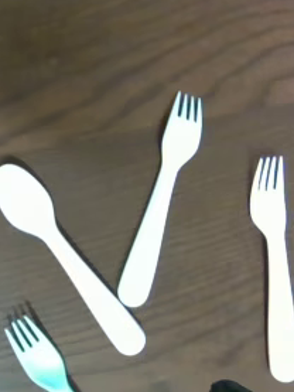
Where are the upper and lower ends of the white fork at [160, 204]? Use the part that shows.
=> [194, 95] and [127, 305]
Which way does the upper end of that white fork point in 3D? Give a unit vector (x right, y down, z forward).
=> (0.27, -0.93, 0.23)
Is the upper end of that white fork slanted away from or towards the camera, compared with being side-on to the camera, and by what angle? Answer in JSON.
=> {"direction": "away", "degrees": 13}
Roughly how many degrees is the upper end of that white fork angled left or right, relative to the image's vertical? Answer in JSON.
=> {"direction": "right", "degrees": 18}
